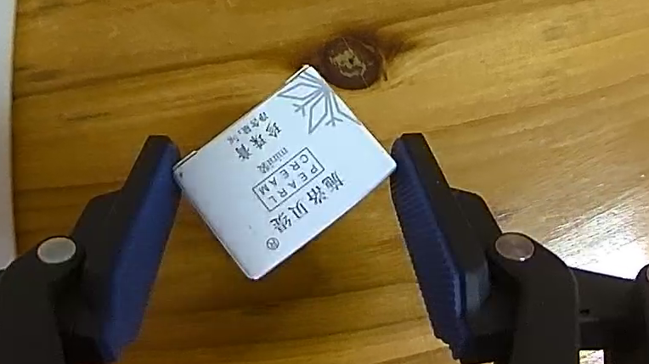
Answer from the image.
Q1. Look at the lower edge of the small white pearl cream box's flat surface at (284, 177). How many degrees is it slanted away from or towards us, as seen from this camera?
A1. 5° towards

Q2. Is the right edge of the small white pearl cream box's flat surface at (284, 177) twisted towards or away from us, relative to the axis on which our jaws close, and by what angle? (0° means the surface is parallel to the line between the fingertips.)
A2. 1° towards

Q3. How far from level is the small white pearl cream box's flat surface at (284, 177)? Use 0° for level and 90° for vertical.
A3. 5°

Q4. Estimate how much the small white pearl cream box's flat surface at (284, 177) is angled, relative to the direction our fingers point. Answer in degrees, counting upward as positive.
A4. 39

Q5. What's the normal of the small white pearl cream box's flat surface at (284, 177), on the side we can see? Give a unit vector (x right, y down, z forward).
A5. x=0.05, y=-0.08, z=-1.00

